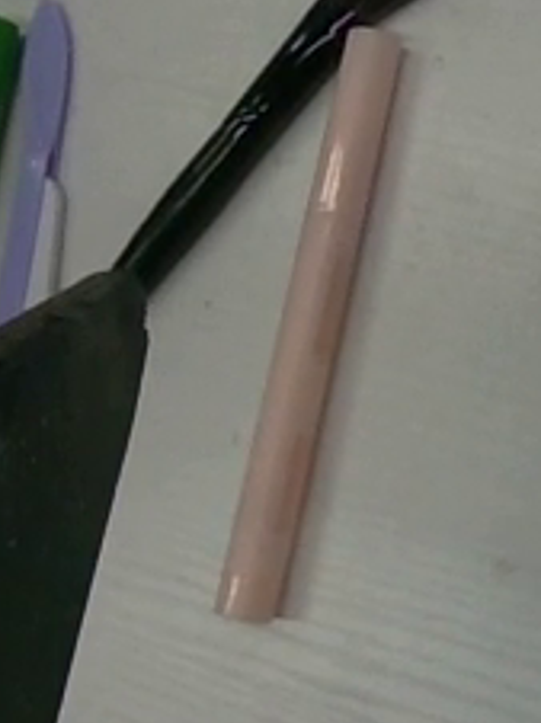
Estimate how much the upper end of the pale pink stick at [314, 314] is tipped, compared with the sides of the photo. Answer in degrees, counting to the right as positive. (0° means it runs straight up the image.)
12
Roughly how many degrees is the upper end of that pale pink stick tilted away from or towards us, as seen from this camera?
away by 3°
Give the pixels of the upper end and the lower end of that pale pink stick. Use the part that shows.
[377, 29] and [248, 622]
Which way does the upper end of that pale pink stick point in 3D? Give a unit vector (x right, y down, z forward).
[0.20, -0.98, 0.00]
